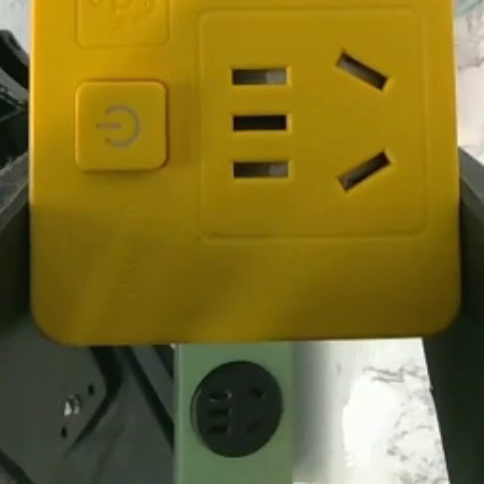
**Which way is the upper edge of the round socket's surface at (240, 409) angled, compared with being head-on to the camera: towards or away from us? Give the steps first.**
Normal (right, down, forward): (0.02, 0.18, -0.98)
Result: towards

